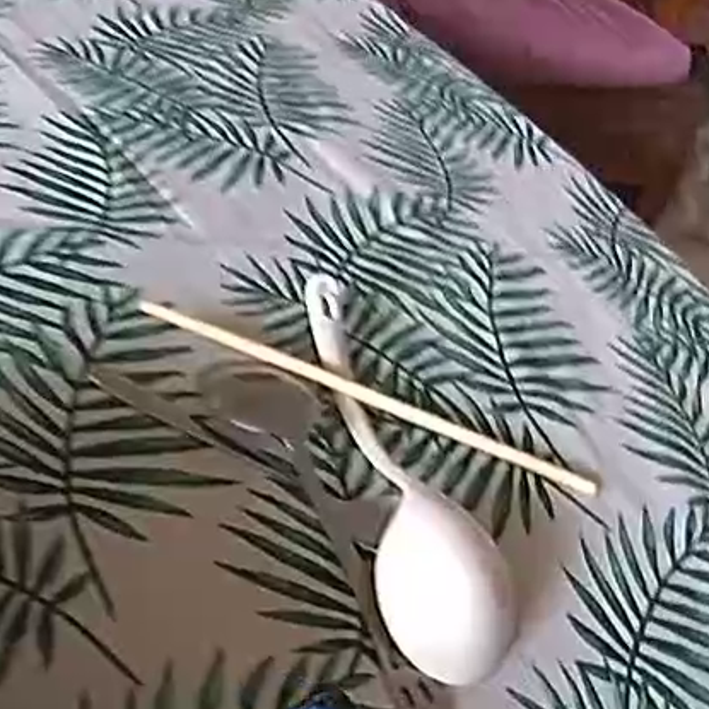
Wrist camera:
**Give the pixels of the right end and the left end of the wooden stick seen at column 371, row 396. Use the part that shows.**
column 599, row 494 and column 138, row 305

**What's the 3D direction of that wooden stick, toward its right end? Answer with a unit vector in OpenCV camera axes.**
[0.92, 0.36, 0.17]

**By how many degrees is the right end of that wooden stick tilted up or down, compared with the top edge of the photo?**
down by 22 deg

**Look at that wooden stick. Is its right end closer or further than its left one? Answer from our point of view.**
further

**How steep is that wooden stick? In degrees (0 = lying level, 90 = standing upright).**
3 deg

